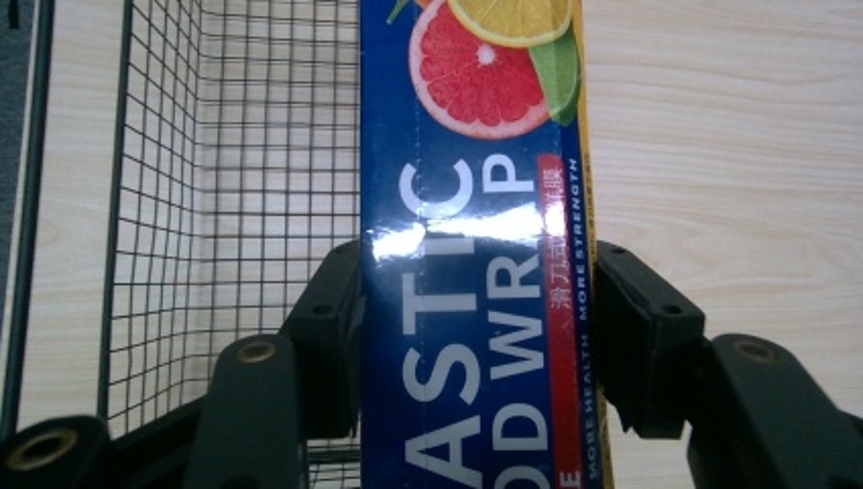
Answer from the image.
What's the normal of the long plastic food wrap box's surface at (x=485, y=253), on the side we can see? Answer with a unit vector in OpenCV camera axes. [0.01, -0.17, -0.99]
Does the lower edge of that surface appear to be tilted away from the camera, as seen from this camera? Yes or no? No
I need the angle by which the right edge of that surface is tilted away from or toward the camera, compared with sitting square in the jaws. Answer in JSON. {"direction": "none", "degrees": 0}
